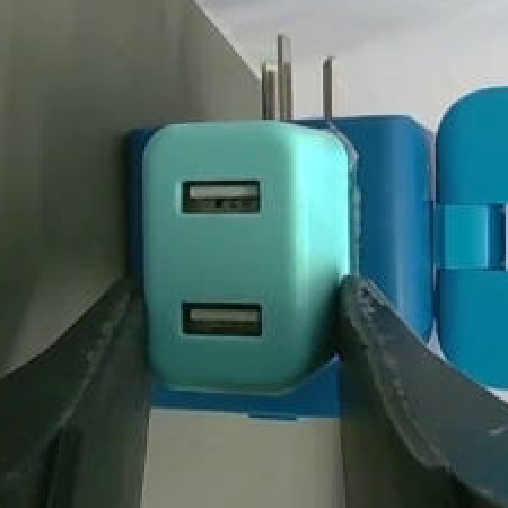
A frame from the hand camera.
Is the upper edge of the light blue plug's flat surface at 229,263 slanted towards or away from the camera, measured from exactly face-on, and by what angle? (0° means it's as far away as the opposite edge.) 5 deg towards.
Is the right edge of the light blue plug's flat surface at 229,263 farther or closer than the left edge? Closer.
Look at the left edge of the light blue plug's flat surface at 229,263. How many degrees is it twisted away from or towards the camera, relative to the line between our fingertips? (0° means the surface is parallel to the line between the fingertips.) 11 deg away.
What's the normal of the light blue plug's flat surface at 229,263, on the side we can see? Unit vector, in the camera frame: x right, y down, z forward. x=-0.19, y=0.08, z=-0.98
